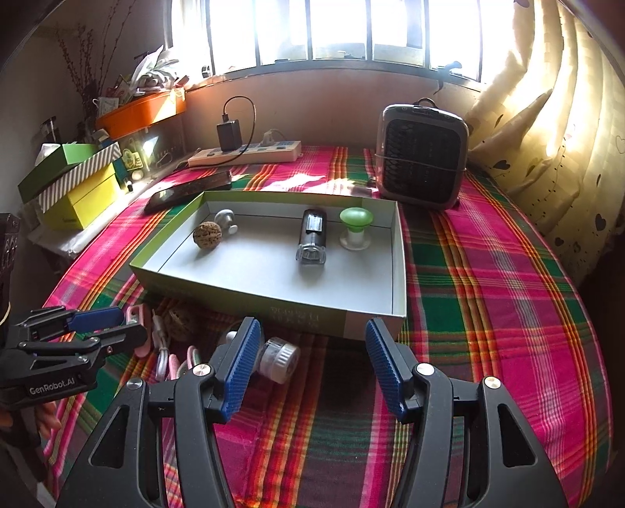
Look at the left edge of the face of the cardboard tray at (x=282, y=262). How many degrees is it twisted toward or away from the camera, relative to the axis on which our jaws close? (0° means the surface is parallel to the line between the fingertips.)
3 degrees away
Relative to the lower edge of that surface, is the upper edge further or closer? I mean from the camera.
further
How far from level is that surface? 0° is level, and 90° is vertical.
1 degree
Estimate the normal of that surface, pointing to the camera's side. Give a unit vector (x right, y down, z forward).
x=-0.05, y=-0.74, z=-0.67
